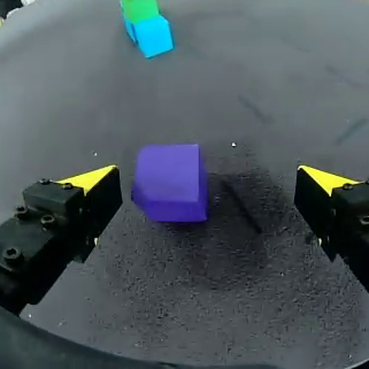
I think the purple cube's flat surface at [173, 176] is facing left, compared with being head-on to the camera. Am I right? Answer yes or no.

Yes.

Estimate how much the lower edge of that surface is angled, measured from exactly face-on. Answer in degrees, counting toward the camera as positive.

29

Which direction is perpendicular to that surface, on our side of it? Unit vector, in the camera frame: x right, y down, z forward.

x=-0.15, y=-0.44, z=-0.89

